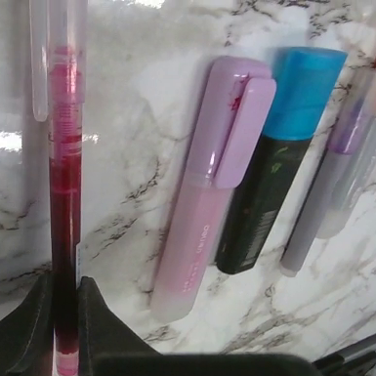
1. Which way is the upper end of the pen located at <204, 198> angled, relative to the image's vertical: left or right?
Right
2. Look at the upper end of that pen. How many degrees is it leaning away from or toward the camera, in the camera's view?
Toward the camera by 25°
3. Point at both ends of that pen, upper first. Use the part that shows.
<251, 59> and <162, 321>
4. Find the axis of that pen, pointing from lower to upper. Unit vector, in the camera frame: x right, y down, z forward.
(0.26, -0.90, -0.36)
